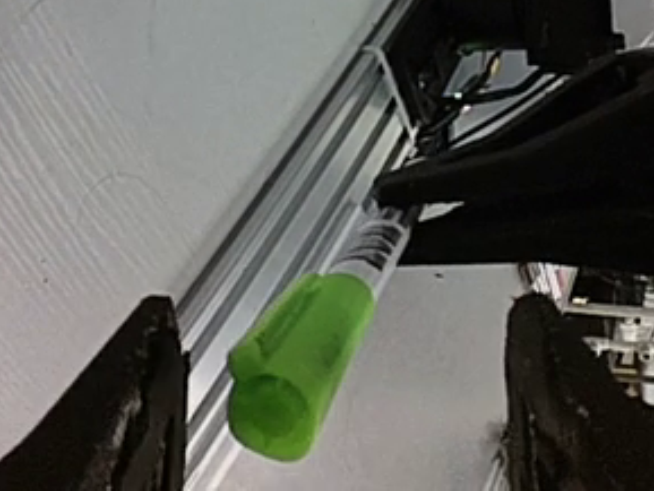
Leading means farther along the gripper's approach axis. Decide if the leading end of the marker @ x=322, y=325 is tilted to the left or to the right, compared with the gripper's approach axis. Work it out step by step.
Ends: upper x=399, y=205; lower x=241, y=444
Axis, lower to upper (right, down, forward): (0.25, -0.31, 0.92)
Fingers: (0.03, -0.75, 0.66)
Result: right
